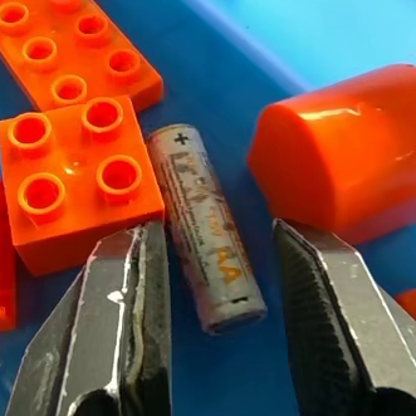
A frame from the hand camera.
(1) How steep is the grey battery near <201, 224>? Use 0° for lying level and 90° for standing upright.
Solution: 5 degrees.
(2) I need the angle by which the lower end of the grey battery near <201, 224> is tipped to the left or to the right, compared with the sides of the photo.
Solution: Right by 19 degrees.
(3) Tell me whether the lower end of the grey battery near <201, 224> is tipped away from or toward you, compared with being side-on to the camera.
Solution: Toward.
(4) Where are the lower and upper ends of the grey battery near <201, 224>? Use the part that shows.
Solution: <235, 326> and <168, 125>
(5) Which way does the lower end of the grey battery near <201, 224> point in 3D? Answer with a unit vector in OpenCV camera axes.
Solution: (0.31, 0.89, -0.33)
